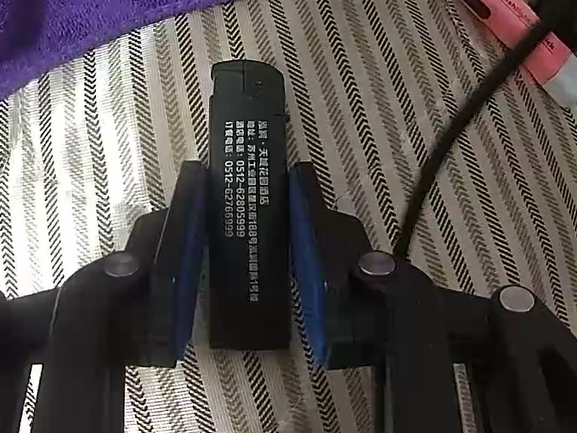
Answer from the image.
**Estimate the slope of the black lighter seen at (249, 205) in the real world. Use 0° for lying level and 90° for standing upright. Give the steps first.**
Ends: upper (247, 60); lower (251, 349)
Axis, lower to upper (right, down, forward): (-0.04, -0.99, 0.13)
Up: (0.10, -0.11, -0.99)
Result: 1 degree.

